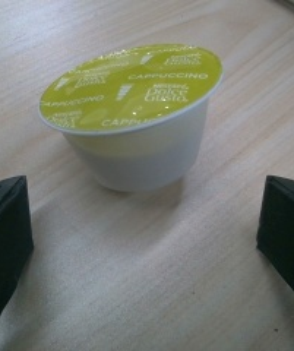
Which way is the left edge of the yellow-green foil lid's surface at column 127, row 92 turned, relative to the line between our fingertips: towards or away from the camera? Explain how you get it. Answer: Normal (right, down, forward): x=-0.15, y=-0.68, z=-0.71
Line between the fingertips: x=0.99, y=0.00, z=0.10
Result: away from the camera
